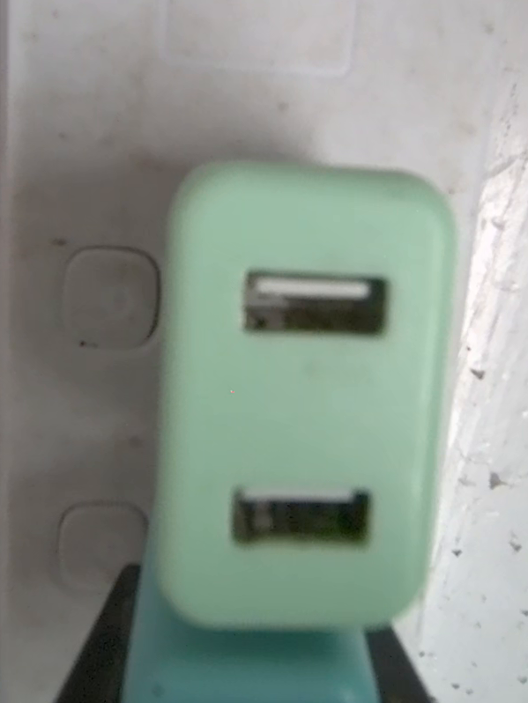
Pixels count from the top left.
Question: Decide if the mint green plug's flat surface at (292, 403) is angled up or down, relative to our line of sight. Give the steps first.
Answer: Normal (right, down, forward): x=0.09, y=0.31, z=-0.95
Result: down

